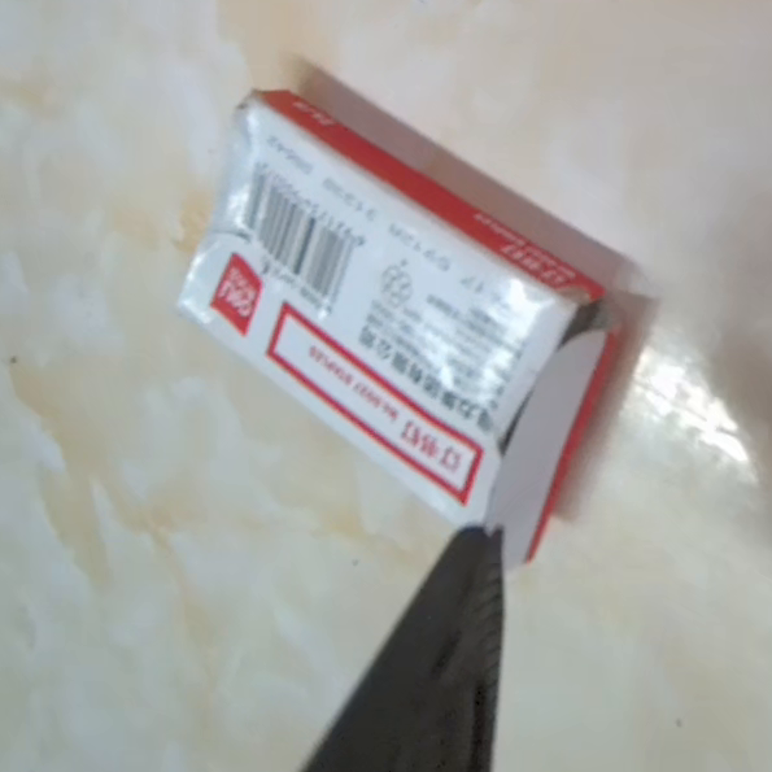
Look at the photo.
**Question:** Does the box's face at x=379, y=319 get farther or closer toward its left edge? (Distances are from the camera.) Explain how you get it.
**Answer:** Normal (right, down, forward): x=-0.63, y=0.27, z=-0.73
Result: Farther.

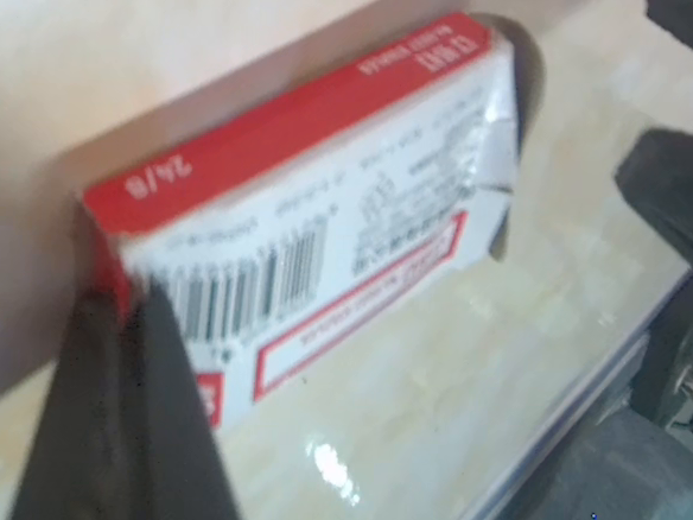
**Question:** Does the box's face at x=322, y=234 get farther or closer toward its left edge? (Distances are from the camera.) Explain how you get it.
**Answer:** Normal (right, down, forward): x=0.68, y=0.55, z=-0.48
Result: Closer.

